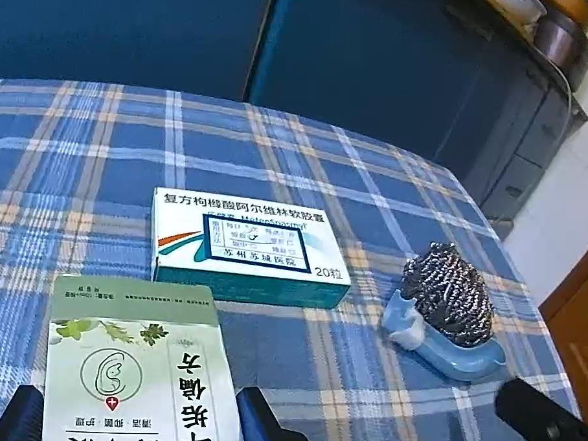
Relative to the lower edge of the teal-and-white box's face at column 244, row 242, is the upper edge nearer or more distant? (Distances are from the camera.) more distant
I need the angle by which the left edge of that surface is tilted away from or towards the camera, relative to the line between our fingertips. towards the camera by 5 degrees
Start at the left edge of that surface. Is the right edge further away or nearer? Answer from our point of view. further away
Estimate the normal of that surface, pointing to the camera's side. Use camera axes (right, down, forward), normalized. [0.37, -0.71, -0.60]
